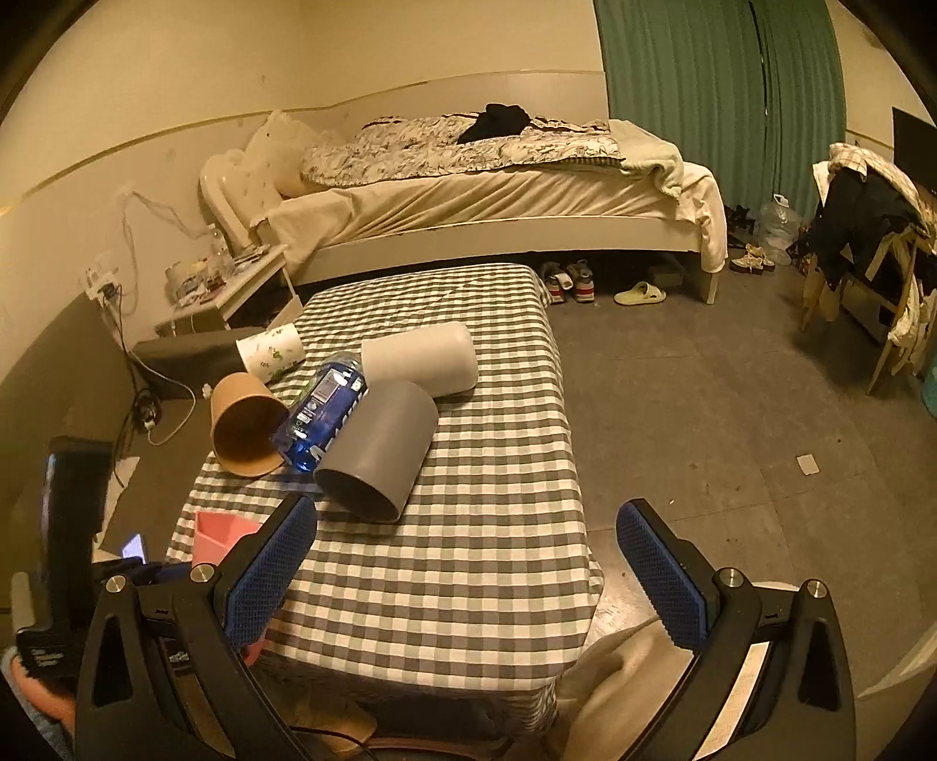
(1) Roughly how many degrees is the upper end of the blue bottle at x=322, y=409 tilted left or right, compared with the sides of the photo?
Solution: 32 degrees right
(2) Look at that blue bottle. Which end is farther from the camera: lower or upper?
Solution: the upper end
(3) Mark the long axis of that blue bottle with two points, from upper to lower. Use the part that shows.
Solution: x=357, y=355 and x=289, y=464
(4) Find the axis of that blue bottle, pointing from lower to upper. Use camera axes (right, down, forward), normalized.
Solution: [0.28, -0.71, 0.64]
